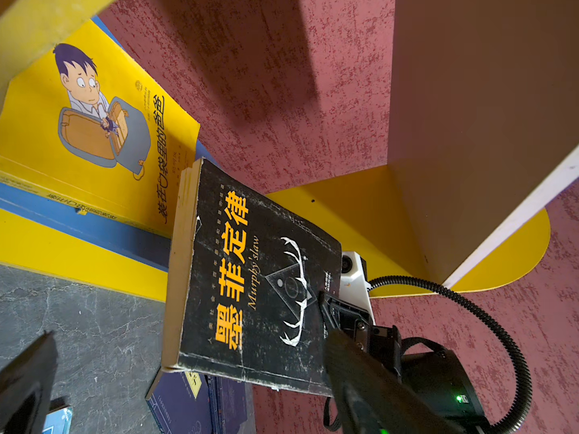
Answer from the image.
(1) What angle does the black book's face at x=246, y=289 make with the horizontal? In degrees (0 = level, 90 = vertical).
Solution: 24°.
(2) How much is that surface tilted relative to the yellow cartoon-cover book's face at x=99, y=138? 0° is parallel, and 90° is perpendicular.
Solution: 20°.
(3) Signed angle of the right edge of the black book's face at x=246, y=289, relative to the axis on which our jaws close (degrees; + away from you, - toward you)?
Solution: 35
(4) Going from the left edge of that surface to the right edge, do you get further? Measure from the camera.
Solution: Yes.
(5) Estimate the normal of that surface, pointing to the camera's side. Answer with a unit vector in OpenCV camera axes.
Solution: x=0.82, y=-0.17, z=-0.55
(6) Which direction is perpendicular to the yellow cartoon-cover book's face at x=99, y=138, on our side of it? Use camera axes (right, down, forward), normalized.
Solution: x=0.96, y=-0.18, z=-0.22
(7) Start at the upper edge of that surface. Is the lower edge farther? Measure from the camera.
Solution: No.
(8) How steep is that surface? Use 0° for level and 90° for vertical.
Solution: 4°.
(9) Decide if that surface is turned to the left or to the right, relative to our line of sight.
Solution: Right.
